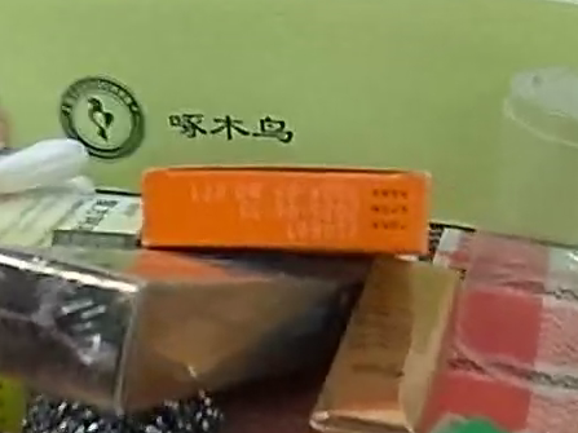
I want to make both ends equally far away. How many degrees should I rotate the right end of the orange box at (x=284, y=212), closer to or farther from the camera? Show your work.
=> Ends: right (x=429, y=218); left (x=139, y=211)
Axis, left to right (right, down, forward): [1.00, 0.02, -0.06]
Result: turn it 4° farther from the camera
